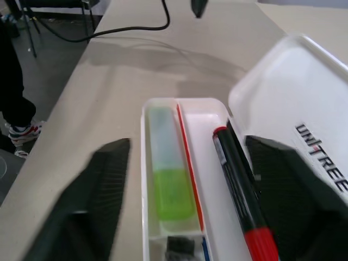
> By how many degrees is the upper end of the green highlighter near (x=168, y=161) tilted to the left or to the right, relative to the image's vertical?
7° left
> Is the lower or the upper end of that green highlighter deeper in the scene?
upper
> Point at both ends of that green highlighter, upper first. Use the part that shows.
(x=160, y=106) and (x=175, y=220)
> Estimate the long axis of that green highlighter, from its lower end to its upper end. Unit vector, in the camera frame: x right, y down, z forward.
(-0.13, -0.74, 0.66)
